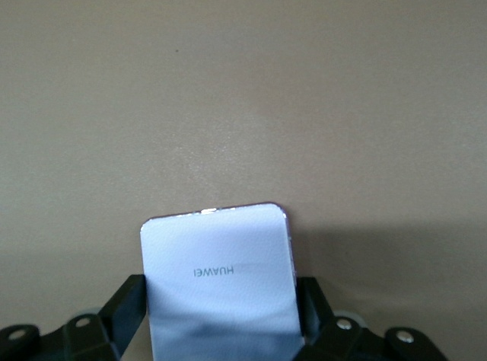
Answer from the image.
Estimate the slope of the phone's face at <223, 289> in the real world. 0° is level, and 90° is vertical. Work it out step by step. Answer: Normal (right, down, forward): x=-0.12, y=-0.09, z=-0.99
Up: x=-0.13, y=-0.09, z=-0.99
Result: 1 degree
